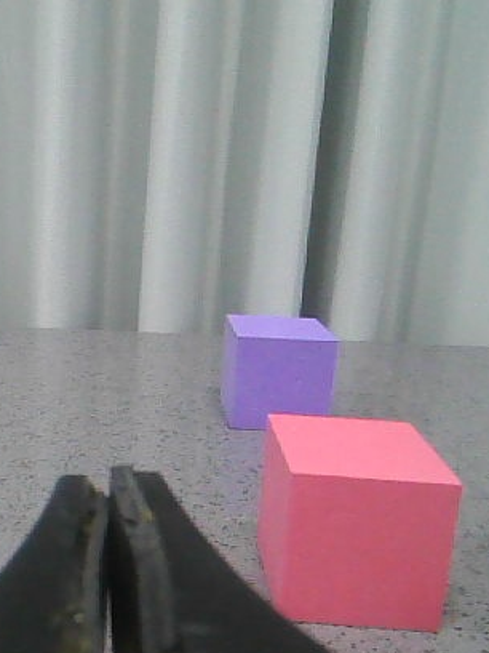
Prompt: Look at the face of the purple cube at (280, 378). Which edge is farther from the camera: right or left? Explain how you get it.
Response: Normal (right, down, forward): (0.15, 0.26, -0.96)
Result: the right edge

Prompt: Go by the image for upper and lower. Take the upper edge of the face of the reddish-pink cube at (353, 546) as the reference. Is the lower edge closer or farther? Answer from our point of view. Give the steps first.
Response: Normal (right, down, forward): (0.06, 0.26, -0.96)
Result: farther

